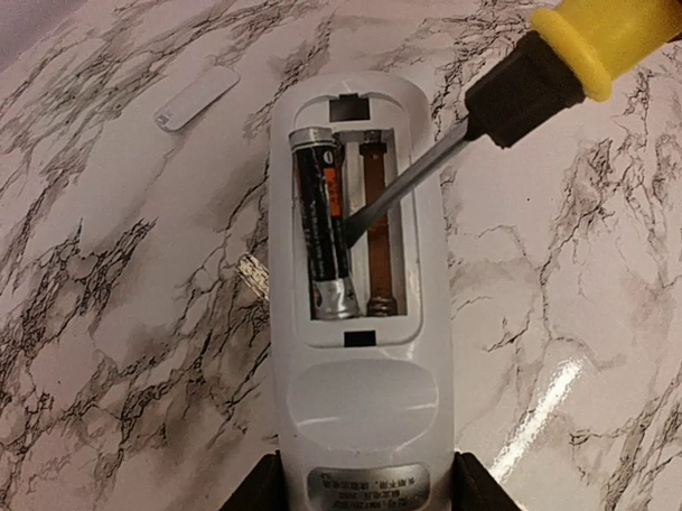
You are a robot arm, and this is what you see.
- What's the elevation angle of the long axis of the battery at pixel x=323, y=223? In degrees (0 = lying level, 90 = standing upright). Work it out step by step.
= Ends: upper x=310, y=127; lower x=337, y=320
Axis, lower to upper (right, down, forward): (-0.15, -0.98, 0.14)
Up: (-0.02, -0.32, -0.95)
Result: 11 deg.
